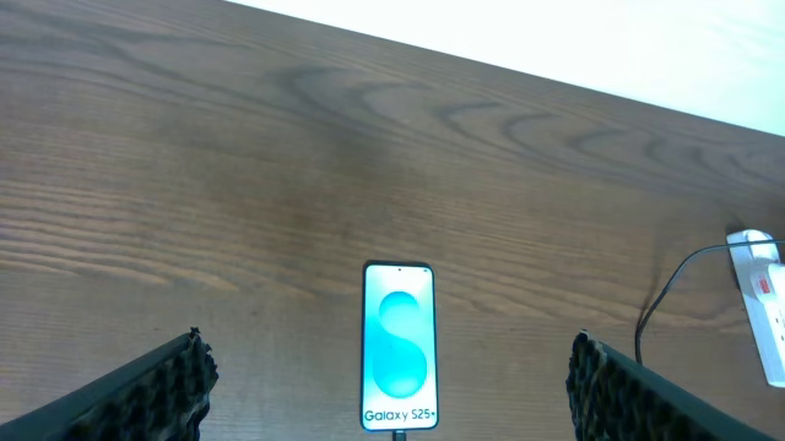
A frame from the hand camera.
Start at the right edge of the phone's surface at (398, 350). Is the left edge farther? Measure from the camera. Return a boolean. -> False
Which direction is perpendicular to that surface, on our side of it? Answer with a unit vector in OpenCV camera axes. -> [0.23, -0.34, -0.91]
